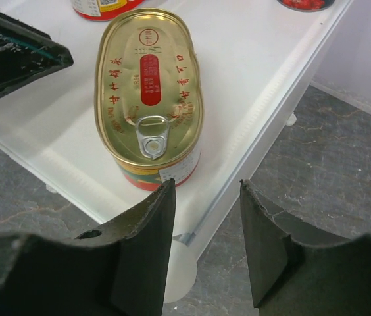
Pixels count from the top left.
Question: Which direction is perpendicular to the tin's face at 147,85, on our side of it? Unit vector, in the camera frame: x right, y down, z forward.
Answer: x=-0.03, y=-0.30, z=-0.95

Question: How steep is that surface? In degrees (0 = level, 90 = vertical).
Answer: 10 degrees

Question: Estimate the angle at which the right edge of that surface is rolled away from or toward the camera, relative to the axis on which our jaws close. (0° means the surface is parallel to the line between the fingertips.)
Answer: 3 degrees away

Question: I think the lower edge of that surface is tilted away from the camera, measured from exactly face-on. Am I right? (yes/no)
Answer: no

